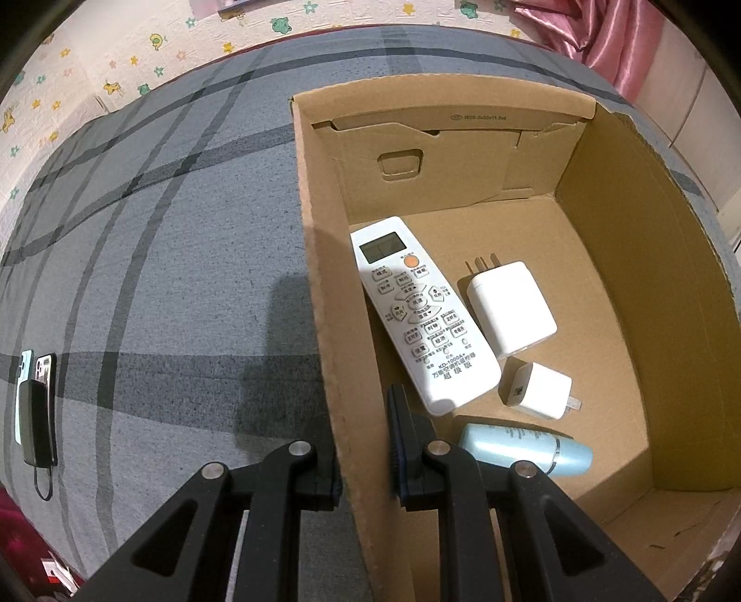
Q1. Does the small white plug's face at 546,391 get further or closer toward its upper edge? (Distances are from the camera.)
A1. Further.

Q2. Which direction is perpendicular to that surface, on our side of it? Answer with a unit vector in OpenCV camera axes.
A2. [-0.07, -0.43, -0.90]

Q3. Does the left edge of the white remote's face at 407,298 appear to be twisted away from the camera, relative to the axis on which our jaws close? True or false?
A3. True.

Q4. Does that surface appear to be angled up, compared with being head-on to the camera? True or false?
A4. True.

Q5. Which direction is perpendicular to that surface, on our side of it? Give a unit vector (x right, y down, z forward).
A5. [-0.14, -0.50, -0.86]

